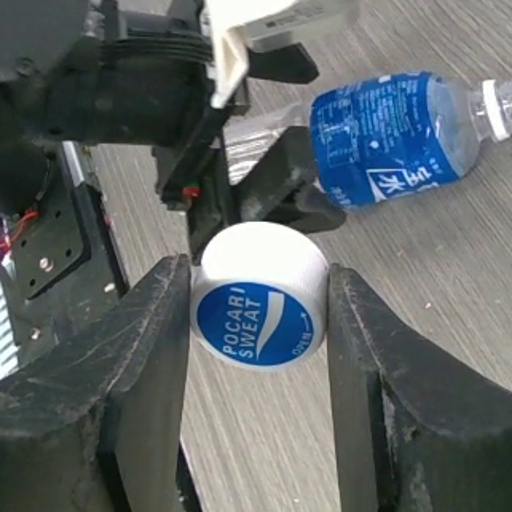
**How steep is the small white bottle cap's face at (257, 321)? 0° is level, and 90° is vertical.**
49°

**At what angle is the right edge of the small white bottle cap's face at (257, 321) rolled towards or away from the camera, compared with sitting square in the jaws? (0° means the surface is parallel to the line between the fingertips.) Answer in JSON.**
{"direction": "towards", "degrees": 7}

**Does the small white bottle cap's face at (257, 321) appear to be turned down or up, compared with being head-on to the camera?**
down

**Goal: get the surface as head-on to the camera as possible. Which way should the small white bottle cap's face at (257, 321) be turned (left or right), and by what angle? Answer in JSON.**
{"turn": "right", "degrees": 9}

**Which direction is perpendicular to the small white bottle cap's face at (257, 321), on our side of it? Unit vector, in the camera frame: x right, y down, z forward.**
x=-0.14, y=0.44, z=-0.89

